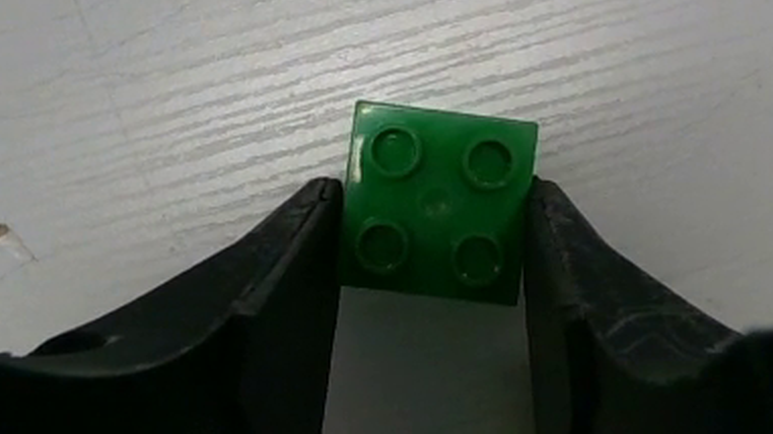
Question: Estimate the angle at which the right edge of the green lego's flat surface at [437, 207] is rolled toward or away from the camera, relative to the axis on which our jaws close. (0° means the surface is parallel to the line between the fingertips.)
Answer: 0 degrees

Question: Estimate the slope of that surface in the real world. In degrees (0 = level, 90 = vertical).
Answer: 6 degrees

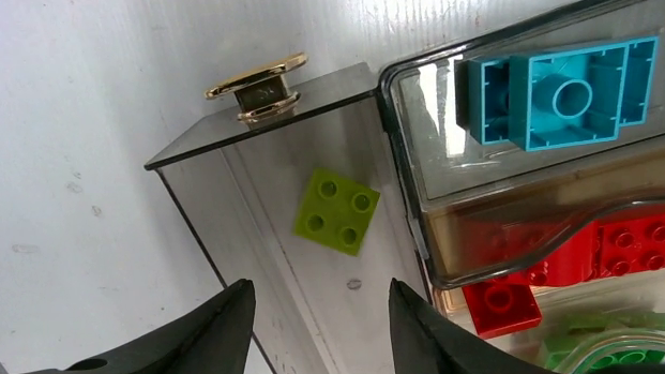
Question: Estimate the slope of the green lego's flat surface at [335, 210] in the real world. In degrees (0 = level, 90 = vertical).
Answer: 23 degrees

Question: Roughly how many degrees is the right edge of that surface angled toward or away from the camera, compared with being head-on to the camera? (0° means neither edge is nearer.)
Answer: 0 degrees

